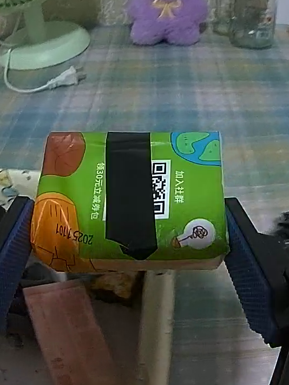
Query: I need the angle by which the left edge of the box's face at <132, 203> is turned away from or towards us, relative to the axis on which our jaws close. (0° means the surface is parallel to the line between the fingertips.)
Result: 10 degrees away from us
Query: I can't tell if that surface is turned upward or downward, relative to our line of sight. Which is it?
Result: upward
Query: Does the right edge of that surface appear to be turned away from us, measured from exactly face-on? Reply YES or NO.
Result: NO
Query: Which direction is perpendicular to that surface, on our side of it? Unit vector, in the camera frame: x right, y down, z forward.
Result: x=-0.13, y=-0.44, z=-0.89
